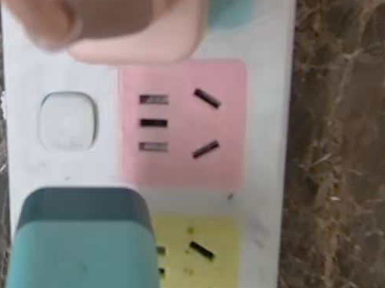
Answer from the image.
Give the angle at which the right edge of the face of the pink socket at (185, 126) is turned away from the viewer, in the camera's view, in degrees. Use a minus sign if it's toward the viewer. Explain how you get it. Normal (right, down, forward): (0.08, 0.32, -0.94)
Result: 4
